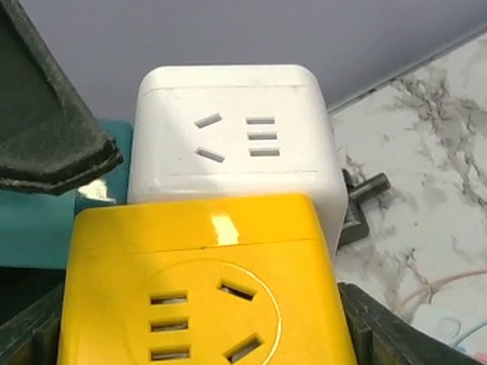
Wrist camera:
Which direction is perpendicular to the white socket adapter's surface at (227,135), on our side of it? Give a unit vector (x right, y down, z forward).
[0.04, -0.68, -0.73]
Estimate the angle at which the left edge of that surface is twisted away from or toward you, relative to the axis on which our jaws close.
toward me by 2 degrees
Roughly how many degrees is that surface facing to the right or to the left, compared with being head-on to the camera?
to the right by 2 degrees
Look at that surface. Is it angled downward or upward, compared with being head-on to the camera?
upward
